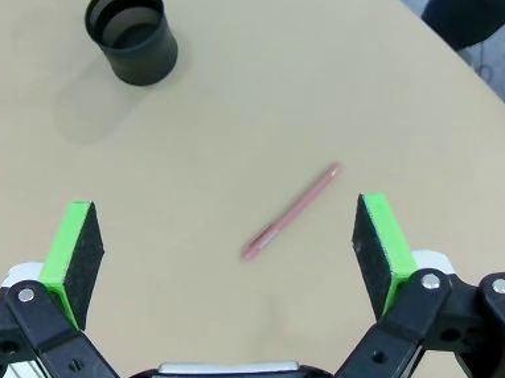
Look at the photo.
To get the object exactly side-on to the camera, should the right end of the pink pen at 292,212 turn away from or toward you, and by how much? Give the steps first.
Ends: right 340,165; left 242,258
Axis, left to right (right, down, forward): (0.73, -0.67, 0.11)
Result: Turn it toward me by 8 degrees
